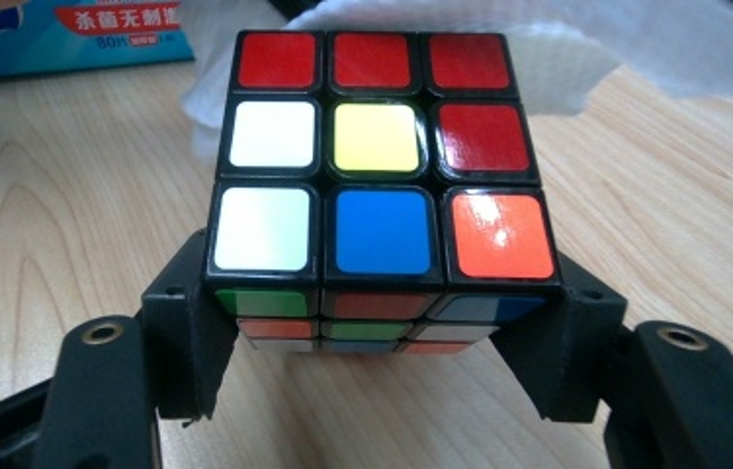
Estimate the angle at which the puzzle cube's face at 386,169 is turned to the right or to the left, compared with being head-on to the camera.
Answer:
to the right by 10 degrees
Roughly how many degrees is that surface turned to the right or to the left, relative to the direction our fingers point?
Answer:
0 degrees
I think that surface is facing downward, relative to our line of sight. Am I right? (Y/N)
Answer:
N
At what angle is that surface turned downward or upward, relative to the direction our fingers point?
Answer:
upward by 44 degrees
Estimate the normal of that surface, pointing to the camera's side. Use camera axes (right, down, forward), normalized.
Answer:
(0.11, -0.43, -0.89)
